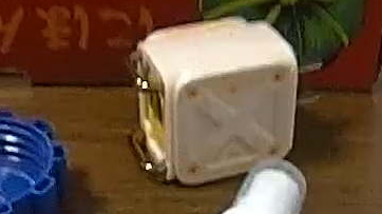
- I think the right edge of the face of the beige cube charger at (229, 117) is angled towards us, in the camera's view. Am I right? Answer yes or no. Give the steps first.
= Normal (right, down, forward): (0.35, 0.48, -0.80)
Result: no
